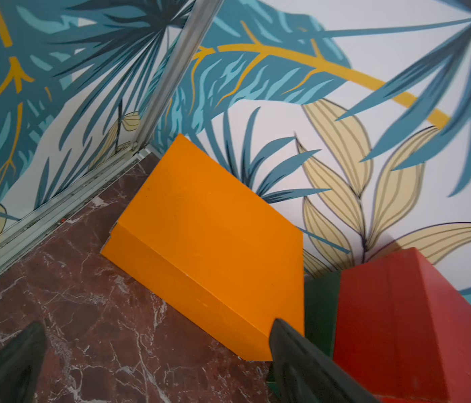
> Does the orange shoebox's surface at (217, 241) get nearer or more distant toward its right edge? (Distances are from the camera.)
More distant
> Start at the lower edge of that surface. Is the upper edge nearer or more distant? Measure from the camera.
More distant
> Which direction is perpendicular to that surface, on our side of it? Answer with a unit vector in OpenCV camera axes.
[0.65, -0.49, -0.58]
